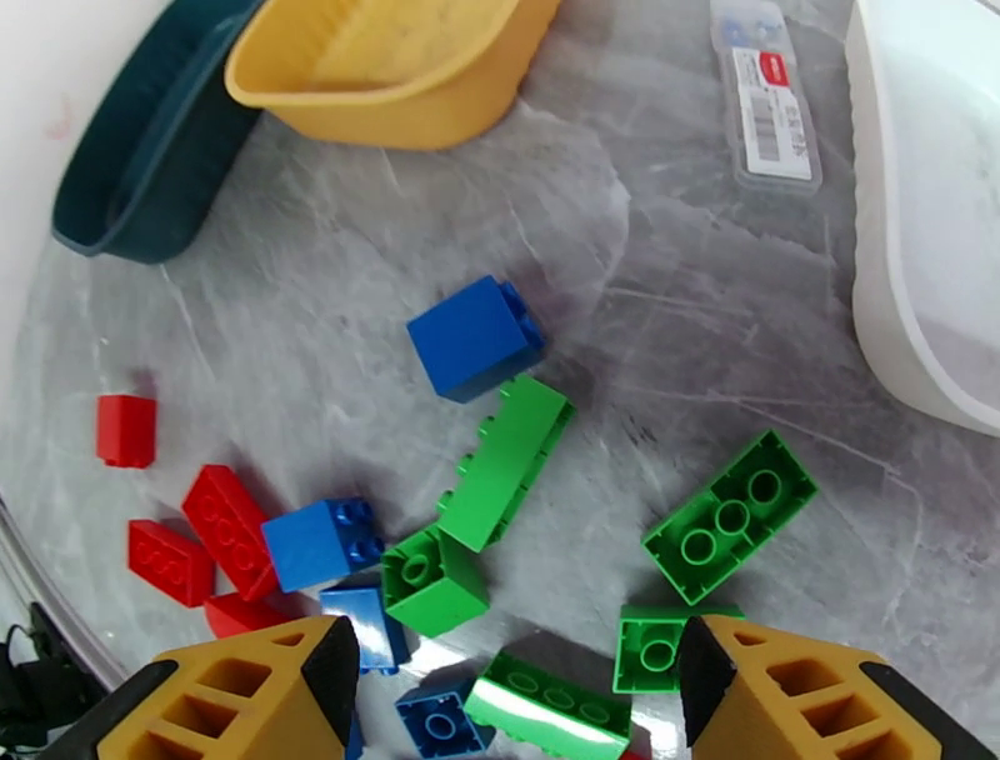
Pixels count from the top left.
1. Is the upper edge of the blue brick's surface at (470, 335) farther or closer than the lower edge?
farther
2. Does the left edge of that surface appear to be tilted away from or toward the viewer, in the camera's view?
away from the viewer
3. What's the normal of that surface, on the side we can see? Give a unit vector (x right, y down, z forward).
(-0.25, -0.13, -0.96)
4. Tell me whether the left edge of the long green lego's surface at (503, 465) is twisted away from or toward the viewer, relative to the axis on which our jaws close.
away from the viewer
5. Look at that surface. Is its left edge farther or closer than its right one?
farther
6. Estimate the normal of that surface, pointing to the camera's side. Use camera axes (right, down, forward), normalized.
(-0.24, -0.14, -0.96)
